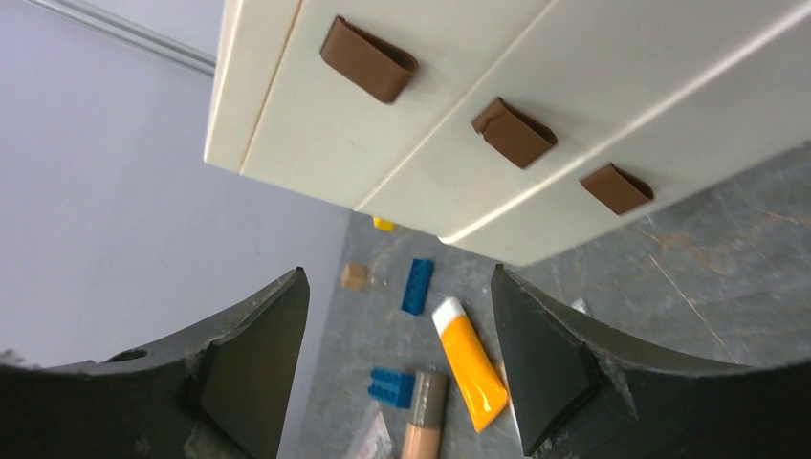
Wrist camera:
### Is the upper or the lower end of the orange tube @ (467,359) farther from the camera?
upper

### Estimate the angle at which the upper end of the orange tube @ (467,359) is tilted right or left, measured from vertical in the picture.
left by 24 degrees

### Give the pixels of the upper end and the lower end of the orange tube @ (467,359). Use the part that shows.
(442,300) and (496,425)

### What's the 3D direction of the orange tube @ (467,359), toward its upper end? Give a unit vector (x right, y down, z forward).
[-0.25, -0.60, 0.76]

